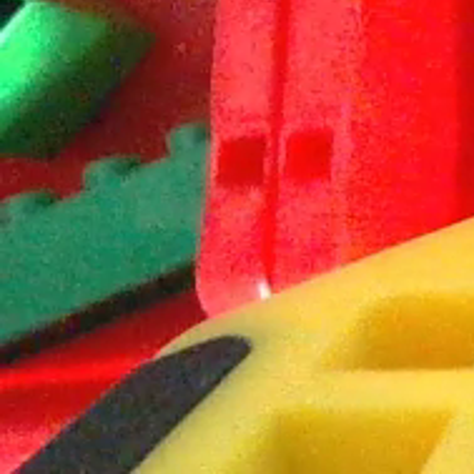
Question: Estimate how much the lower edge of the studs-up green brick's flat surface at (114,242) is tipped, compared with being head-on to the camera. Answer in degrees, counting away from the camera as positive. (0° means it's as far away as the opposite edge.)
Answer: -4

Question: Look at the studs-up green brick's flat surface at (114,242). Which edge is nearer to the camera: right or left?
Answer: The right edge

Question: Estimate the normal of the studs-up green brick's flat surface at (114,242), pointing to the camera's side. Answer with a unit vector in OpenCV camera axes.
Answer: (-0.46, -0.04, -0.89)

